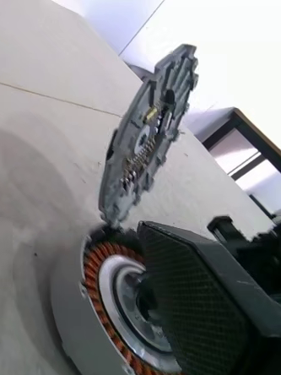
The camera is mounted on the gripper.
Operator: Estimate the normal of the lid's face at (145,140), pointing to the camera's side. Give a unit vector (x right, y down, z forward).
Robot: (0.82, 0.45, -0.35)
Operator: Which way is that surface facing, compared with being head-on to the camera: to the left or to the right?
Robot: to the right
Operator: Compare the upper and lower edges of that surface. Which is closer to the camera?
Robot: the upper edge
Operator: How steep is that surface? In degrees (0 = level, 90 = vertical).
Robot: 65°
